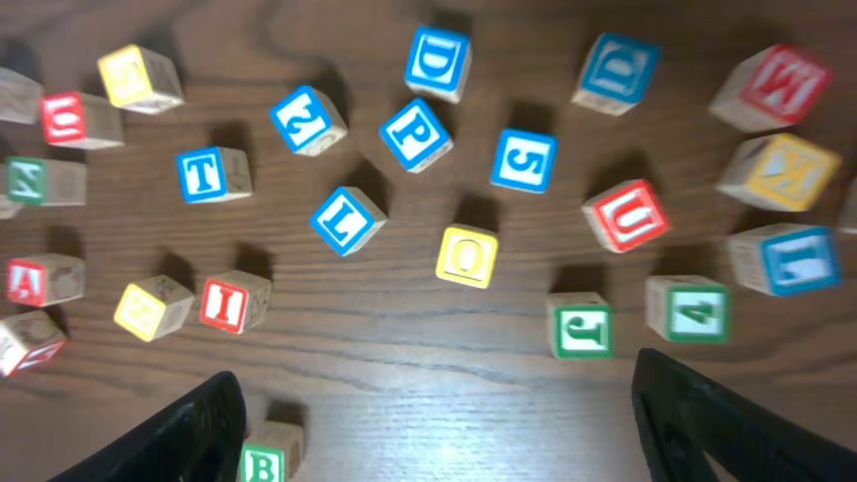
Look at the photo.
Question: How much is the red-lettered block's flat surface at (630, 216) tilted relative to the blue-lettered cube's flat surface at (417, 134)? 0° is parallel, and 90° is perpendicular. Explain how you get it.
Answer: Normal (right, down, forward): x=-0.15, y=0.11, z=-0.98
Other normal: x=-0.16, y=0.10, z=-0.98
Result: 1°

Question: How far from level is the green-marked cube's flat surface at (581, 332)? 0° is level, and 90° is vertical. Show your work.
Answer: Normal (right, down, forward): x=-0.15, y=0.08, z=-0.99
Up: x=-0.15, y=0.10, z=-0.98
Result: 1°

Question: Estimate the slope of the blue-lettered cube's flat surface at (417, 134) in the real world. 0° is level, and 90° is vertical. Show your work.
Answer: Normal (right, down, forward): x=-0.16, y=0.10, z=-0.98
Up: x=-0.15, y=0.10, z=-0.98
Result: 1°

